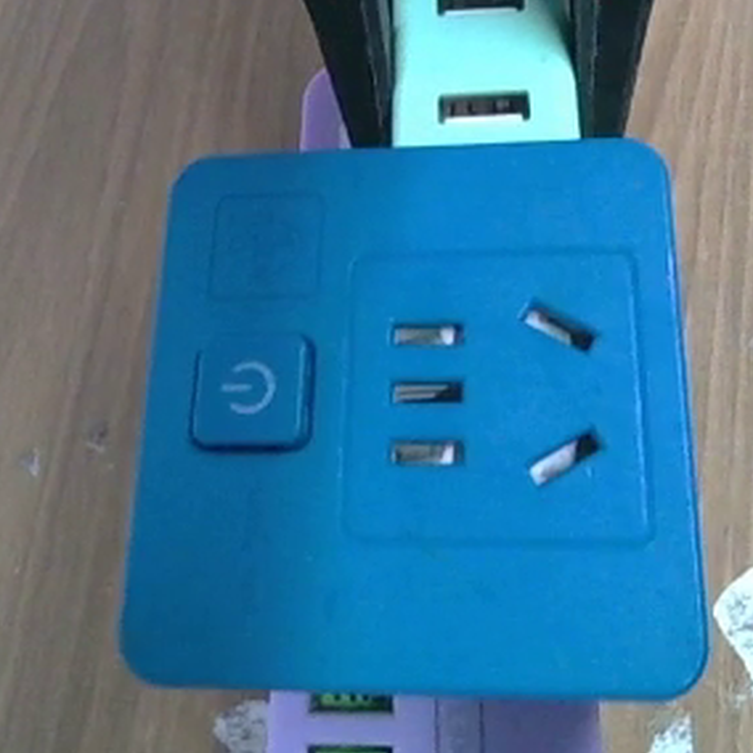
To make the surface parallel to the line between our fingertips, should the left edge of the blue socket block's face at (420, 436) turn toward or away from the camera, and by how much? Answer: Turn it 8 degrees toward the camera
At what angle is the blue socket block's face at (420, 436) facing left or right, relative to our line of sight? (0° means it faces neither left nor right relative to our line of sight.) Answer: 7 degrees left
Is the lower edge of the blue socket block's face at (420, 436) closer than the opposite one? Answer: Yes
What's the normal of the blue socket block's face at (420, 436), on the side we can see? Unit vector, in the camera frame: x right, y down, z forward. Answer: (-0.16, -0.24, -0.96)
